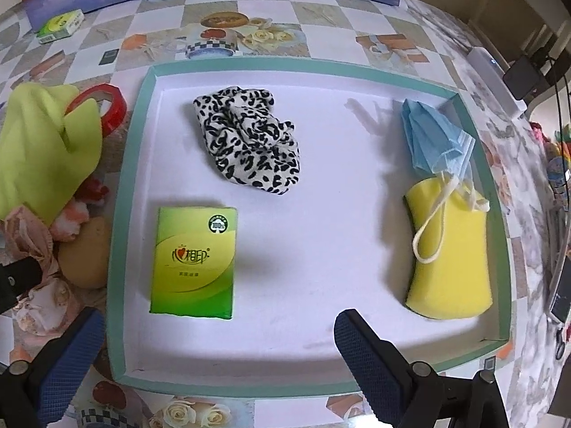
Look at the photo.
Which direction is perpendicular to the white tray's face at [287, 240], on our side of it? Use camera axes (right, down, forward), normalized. [0.15, -0.31, -0.94]
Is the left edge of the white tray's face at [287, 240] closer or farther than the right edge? Closer
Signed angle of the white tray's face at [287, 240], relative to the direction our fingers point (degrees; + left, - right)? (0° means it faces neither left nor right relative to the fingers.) 6
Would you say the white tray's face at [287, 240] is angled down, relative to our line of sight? No
